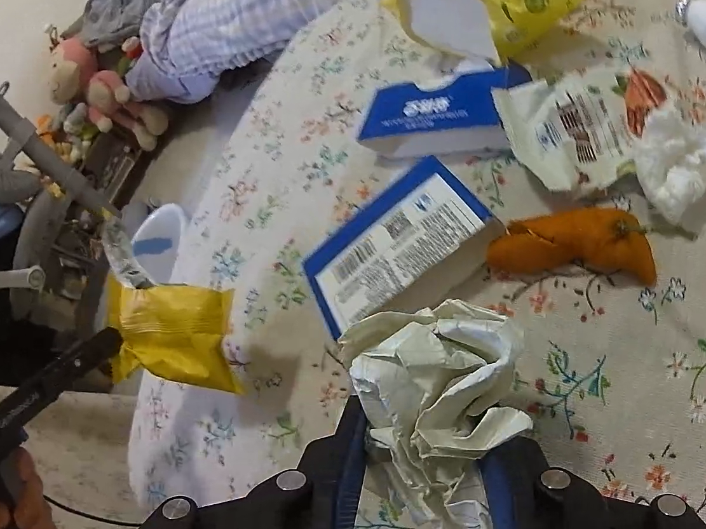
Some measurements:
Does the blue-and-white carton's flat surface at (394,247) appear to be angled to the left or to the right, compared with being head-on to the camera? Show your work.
Normal (right, down, forward): x=-0.58, y=-0.40, z=-0.71
Result: to the left

